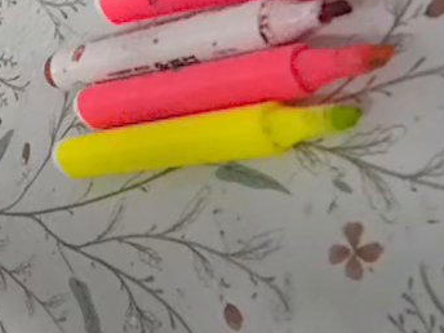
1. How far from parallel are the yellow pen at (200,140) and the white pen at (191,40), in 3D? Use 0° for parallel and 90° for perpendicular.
3°
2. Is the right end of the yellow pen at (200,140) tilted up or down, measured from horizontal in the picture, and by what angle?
9° up
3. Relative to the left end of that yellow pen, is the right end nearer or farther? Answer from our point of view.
Nearer
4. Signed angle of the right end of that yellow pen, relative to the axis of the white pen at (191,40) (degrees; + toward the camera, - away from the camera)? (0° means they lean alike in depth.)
0
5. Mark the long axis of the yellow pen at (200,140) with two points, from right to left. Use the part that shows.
(360,115) and (55,163)
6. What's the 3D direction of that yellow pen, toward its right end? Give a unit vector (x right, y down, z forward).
(0.78, -0.10, -0.62)
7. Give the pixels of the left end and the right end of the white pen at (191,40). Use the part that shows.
(45,71) and (351,5)
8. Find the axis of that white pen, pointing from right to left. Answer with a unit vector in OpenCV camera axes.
(-0.78, 0.05, 0.62)
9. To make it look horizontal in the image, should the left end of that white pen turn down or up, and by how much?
Turn it 12° up
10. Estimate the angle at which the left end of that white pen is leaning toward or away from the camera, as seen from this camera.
41° away from the camera
